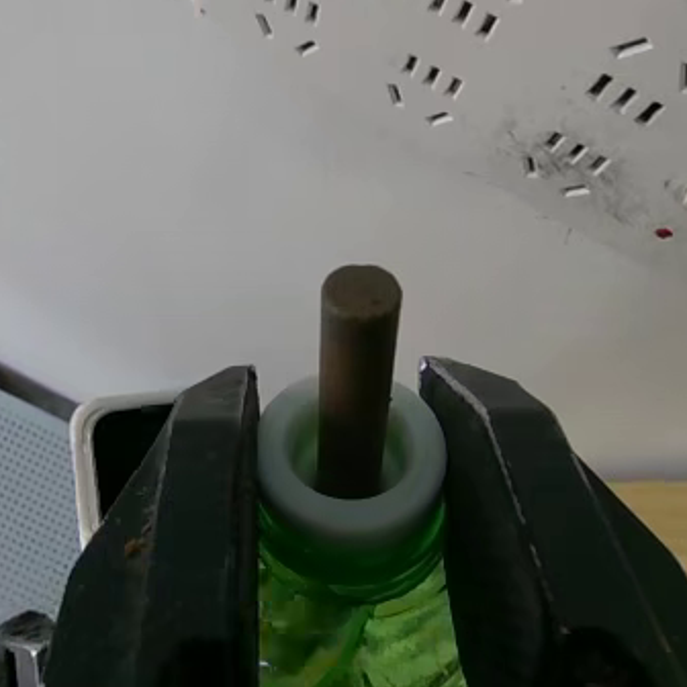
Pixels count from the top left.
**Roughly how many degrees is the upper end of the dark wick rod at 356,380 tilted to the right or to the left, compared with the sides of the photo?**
4° right.

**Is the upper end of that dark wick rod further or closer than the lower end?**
Closer.

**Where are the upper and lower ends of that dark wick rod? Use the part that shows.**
363,265 and 348,498

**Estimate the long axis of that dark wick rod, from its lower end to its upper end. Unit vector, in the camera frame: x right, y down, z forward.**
x=0.04, y=-0.84, z=-0.54

